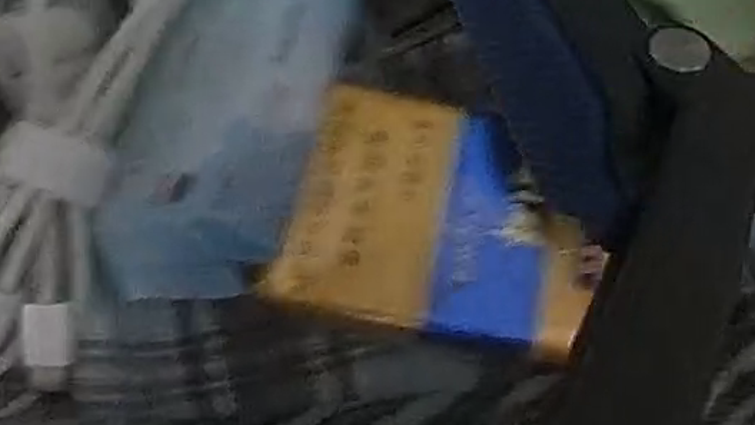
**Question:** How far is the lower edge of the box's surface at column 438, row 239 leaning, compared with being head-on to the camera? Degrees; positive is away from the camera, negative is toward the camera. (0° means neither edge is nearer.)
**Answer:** -16

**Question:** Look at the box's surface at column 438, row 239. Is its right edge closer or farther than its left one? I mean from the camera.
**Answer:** farther

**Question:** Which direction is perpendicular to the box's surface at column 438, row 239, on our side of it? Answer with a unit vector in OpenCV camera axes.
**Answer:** [0.26, -0.29, -0.92]

